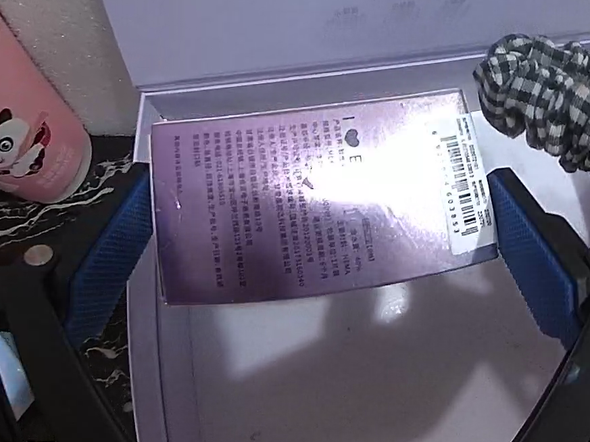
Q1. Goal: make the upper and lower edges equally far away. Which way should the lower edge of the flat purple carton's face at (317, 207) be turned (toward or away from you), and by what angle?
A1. turn it 4 degrees away from me

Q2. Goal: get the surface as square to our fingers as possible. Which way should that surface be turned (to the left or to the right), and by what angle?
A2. turn it 2 degrees left

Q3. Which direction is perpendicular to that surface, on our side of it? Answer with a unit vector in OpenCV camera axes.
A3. [-0.02, -0.03, -1.00]

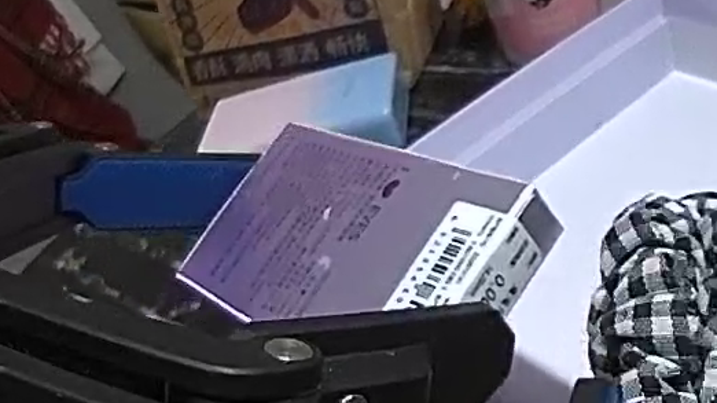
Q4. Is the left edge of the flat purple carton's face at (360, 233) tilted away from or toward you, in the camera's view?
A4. away

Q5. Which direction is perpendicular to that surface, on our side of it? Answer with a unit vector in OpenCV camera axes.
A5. [-0.56, -0.59, -0.58]

